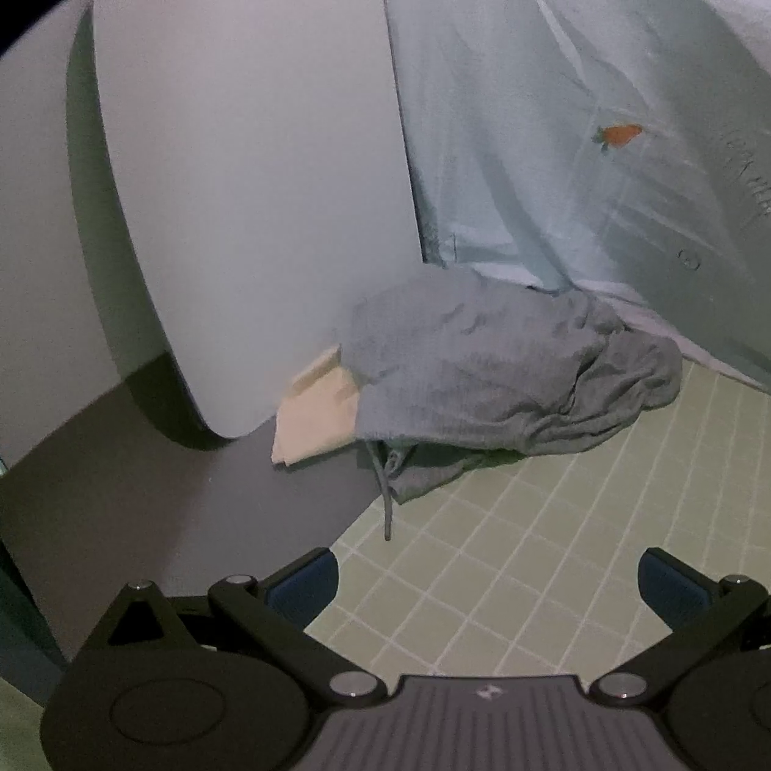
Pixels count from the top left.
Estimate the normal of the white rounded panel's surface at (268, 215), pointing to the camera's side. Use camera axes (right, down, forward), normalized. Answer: (0.68, 0.22, -0.70)
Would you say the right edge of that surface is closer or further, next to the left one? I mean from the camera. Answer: Further
